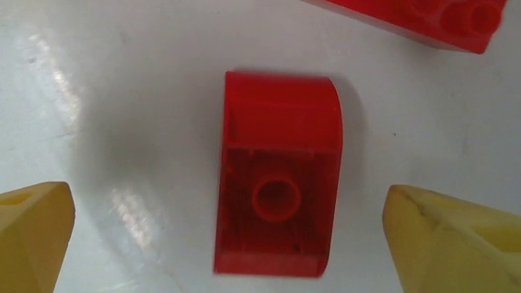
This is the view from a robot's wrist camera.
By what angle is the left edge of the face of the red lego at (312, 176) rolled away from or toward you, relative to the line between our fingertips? 1 degree away
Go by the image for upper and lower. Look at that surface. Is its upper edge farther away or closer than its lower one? Closer
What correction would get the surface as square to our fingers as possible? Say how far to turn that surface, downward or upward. Turn it 20 degrees down
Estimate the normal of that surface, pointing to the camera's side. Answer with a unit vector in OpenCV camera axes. (0.06, 0.32, -0.95)
